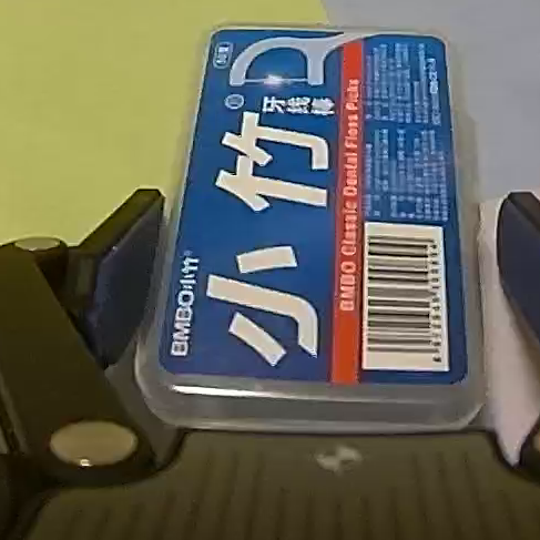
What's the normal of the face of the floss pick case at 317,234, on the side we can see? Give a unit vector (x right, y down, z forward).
[-0.05, -0.46, -0.89]
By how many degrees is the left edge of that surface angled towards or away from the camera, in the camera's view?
0 deg
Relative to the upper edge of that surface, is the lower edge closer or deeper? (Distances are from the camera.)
closer
